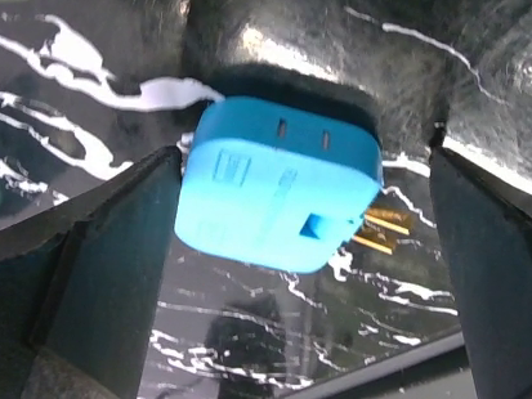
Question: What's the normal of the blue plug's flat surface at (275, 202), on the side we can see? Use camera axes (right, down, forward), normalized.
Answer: (-0.13, 0.80, -0.58)

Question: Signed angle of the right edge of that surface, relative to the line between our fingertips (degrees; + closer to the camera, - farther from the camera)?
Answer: 4

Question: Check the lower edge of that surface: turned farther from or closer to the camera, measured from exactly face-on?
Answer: farther

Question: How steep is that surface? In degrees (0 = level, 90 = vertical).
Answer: 2°

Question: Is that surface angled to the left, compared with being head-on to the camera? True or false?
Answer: true

